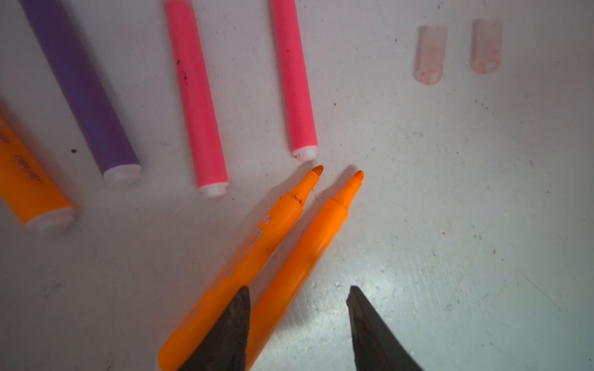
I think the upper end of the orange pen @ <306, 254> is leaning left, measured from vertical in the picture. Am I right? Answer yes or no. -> no
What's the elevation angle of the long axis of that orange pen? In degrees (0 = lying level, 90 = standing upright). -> 0 degrees
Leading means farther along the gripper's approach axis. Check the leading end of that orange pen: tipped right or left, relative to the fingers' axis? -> right
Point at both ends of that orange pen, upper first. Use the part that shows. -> <361, 171> and <237, 359>
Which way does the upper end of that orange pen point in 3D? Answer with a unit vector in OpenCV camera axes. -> [0.60, -0.77, 0.19]
